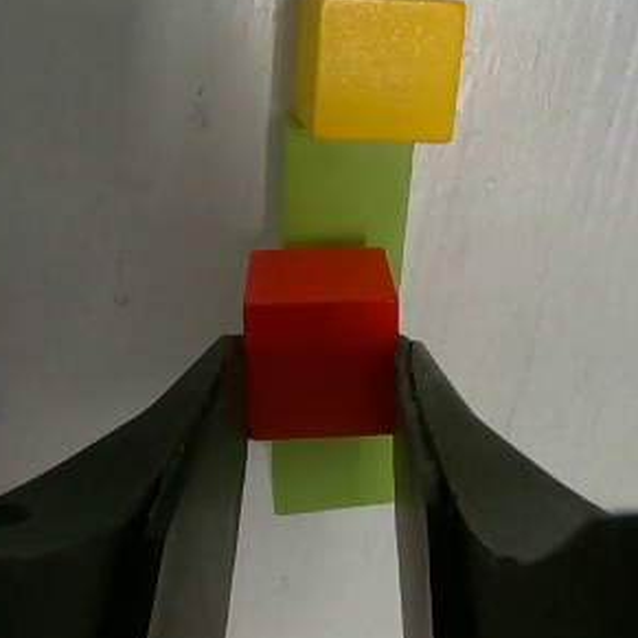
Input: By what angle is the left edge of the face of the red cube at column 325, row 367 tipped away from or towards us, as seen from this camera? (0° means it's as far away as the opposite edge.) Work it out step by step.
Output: Normal (right, down, forward): x=0.06, y=0.35, z=-0.93
Result: 4 degrees towards us.
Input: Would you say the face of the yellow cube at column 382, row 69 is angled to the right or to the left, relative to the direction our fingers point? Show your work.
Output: Normal (right, down, forward): x=0.14, y=0.41, z=-0.90
Fingers: x=0.04, y=-0.81, z=0.58
Result: To the right.
